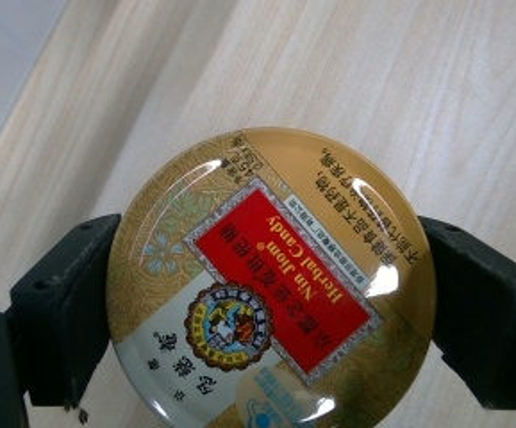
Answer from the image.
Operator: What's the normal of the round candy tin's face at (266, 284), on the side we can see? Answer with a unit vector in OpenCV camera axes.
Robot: (0.06, -0.05, -1.00)
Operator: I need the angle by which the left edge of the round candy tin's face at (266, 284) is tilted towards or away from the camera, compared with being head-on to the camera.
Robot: Towards by 5 degrees.
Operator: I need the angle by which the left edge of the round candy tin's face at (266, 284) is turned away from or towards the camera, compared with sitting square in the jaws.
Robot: Away by 1 degree.
